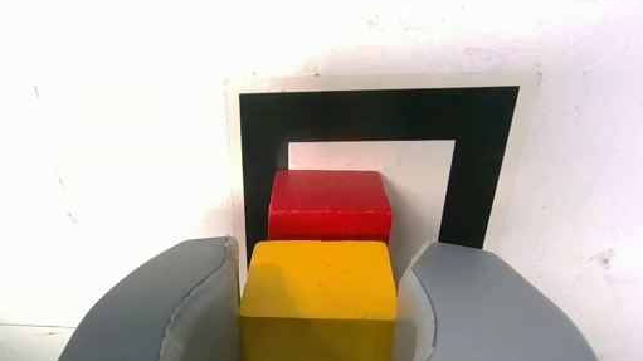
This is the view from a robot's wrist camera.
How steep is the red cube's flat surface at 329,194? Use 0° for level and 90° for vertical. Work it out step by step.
Normal (right, down, forward): [0.04, -0.93, -0.35]
Up: [0.03, 0.33, -0.94]
Result: 89 degrees

